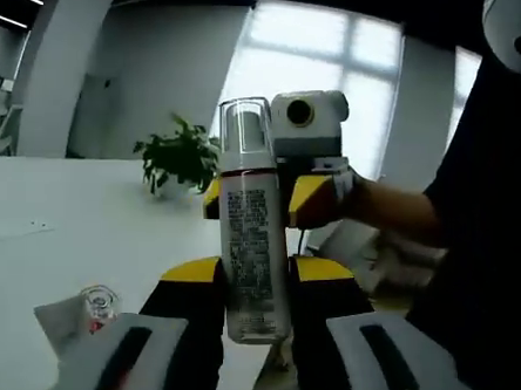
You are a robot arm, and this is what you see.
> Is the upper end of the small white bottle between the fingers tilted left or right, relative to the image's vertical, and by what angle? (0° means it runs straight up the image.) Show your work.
Ends: upper (240, 98); lower (264, 344)
Result: left by 6°
